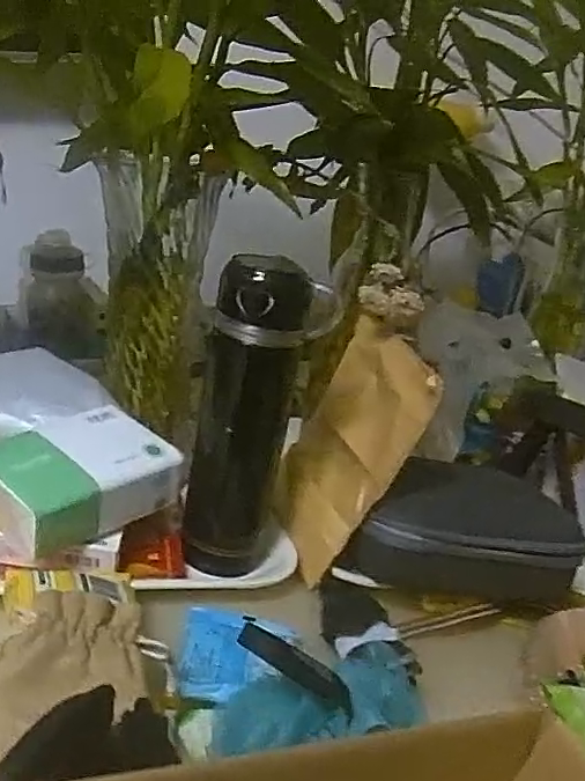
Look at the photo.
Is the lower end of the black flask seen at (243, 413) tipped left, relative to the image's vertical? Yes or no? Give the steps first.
Ends: lower (215, 574); upper (266, 253)
Result: yes
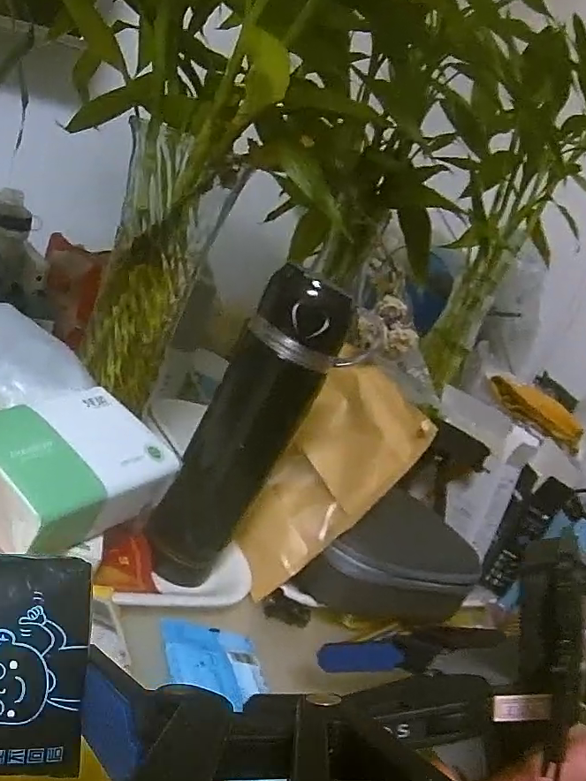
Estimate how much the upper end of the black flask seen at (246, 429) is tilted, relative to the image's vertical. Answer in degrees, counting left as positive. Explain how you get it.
Ends: upper (317, 277); lower (163, 577)
Result: -27
